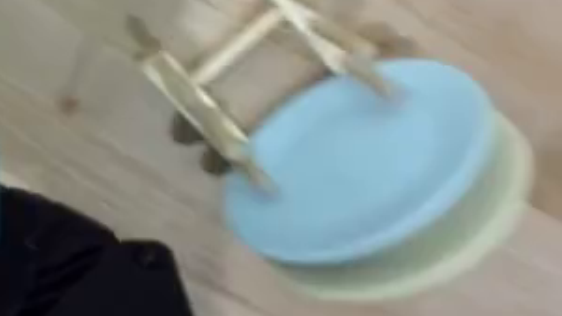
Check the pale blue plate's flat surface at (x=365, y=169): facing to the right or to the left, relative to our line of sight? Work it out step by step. Normal (right, down, forward): [-0.50, -0.62, -0.60]
Result: left
